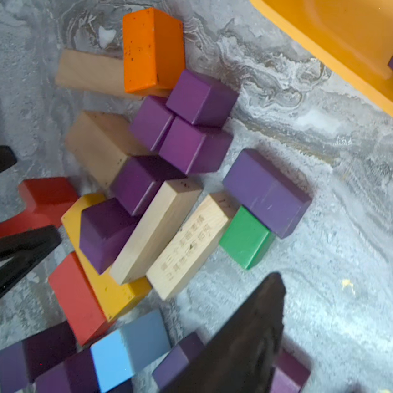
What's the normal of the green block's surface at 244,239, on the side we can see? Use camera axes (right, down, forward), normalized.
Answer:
(-0.66, 0.06, -0.75)
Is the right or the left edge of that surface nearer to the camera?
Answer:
Right.
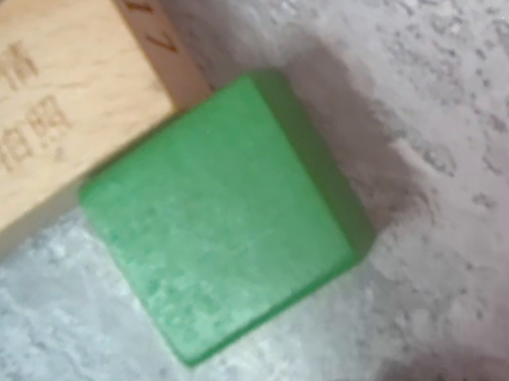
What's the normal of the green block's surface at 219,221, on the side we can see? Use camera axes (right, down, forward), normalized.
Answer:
(-0.33, 0.16, -0.93)
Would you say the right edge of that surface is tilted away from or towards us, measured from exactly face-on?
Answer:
Towards.
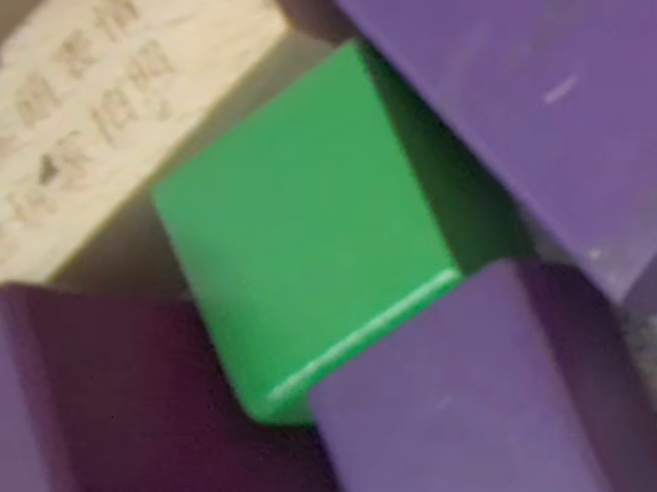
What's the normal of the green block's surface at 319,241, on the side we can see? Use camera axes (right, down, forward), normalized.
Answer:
(-0.72, -0.11, -0.69)
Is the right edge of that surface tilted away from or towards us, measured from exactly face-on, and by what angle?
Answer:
47° towards.
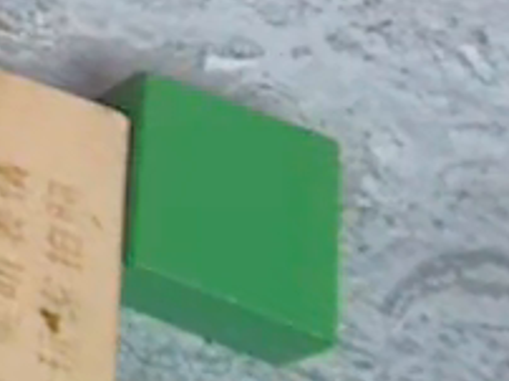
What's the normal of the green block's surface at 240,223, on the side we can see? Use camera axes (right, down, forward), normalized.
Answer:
(0.53, -0.31, -0.79)
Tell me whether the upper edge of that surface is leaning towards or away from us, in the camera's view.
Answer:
Away.
